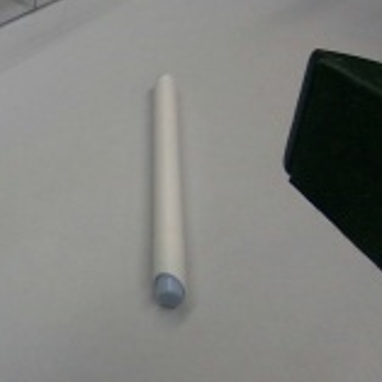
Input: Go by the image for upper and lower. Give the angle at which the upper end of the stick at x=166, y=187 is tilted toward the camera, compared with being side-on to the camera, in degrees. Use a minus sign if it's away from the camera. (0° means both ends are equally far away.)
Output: -46
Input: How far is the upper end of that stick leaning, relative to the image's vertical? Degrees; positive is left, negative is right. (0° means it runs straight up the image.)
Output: 1
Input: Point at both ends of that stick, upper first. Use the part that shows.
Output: x=164, y=74 and x=168, y=308
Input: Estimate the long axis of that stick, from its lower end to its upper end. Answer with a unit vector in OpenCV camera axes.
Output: x=-0.03, y=-0.72, z=0.69
